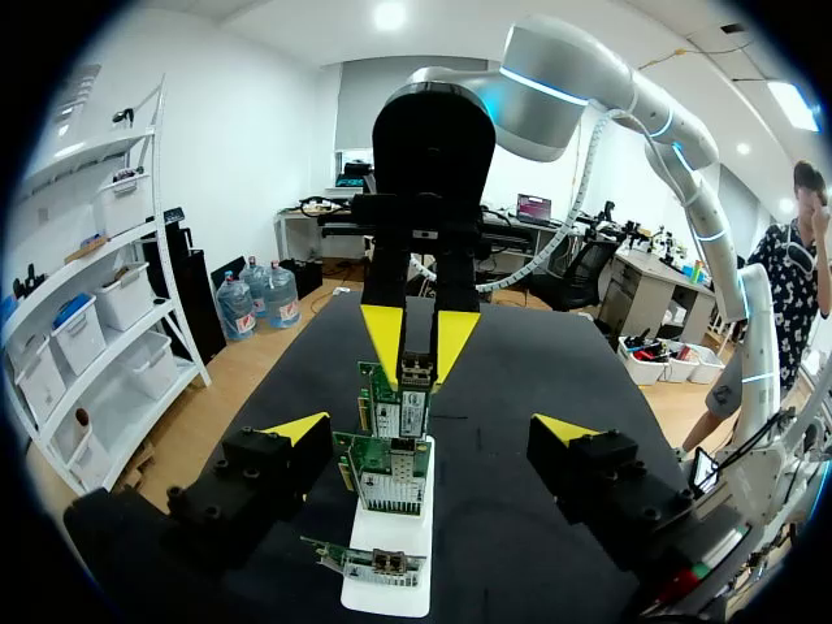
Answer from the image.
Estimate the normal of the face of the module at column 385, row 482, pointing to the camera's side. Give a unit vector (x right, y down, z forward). x=-0.05, y=0.43, z=-0.90
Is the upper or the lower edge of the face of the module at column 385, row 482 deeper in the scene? lower
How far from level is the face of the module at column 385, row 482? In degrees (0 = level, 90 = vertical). 87 degrees
